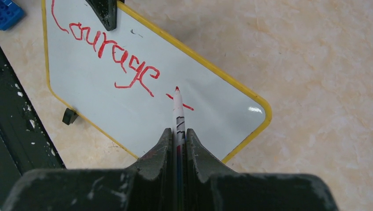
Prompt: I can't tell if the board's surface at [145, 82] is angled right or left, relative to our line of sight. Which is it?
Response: left

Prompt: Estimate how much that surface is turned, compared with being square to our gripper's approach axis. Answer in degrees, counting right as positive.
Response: -25

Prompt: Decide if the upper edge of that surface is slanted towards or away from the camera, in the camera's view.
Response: towards

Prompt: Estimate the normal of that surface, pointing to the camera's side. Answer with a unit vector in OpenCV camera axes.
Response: (-0.41, 0.48, -0.78)

